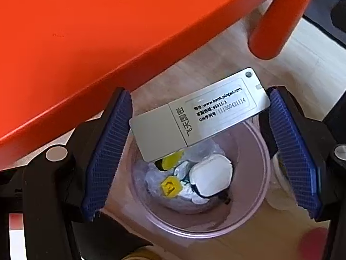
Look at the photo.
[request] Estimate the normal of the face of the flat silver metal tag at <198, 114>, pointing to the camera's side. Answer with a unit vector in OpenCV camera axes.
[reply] (0.02, -0.08, -1.00)
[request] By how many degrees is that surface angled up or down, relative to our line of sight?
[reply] Up by 8 deg
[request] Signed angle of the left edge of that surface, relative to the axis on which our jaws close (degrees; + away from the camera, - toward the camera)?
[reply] -6
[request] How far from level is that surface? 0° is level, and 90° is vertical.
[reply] 7 deg
